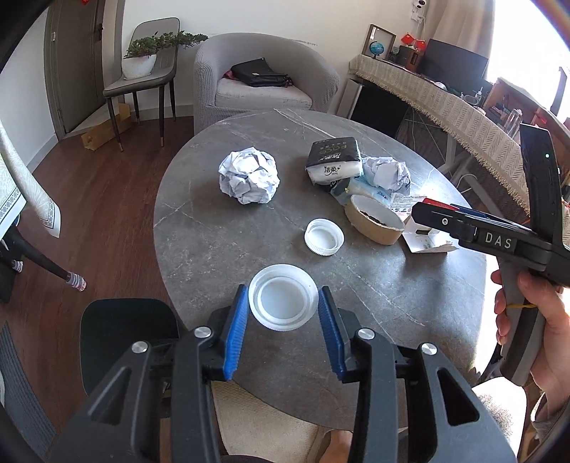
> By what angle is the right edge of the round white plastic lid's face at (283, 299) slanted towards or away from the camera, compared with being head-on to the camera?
away by 3 deg
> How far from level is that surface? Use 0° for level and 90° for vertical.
12 deg
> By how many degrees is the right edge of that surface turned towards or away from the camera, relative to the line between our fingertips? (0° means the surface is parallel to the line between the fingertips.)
away by 2 deg
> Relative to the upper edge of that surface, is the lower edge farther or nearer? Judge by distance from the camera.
nearer
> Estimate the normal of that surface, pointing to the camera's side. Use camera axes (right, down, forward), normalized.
[0.06, -0.50, -0.87]
